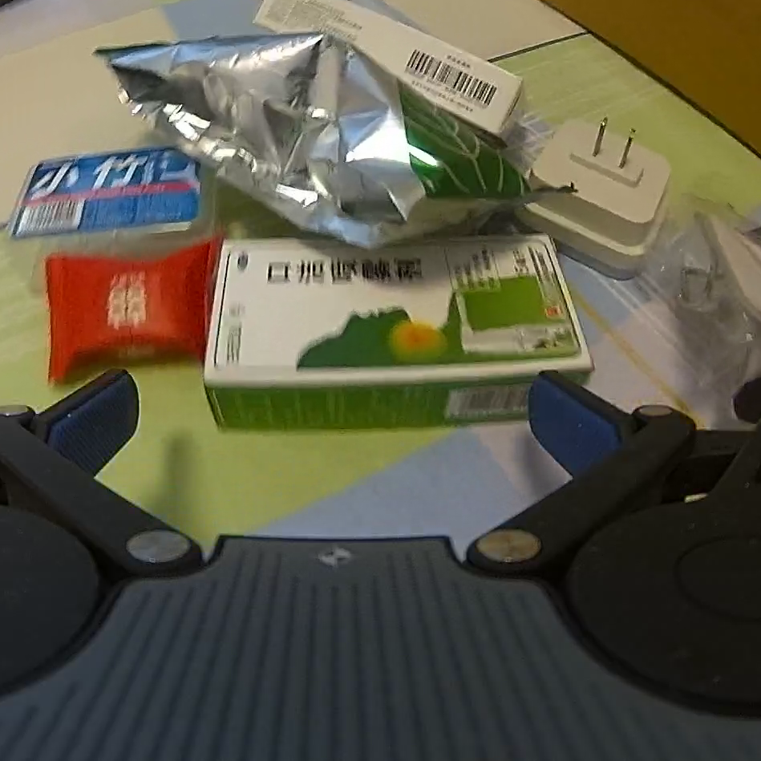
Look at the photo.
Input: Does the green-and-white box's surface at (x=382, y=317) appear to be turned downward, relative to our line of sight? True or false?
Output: False.
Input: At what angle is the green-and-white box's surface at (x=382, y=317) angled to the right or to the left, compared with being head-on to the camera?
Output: 4 degrees to the right.
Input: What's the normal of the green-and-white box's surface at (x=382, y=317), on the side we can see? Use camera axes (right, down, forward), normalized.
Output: [0.06, -0.46, -0.88]
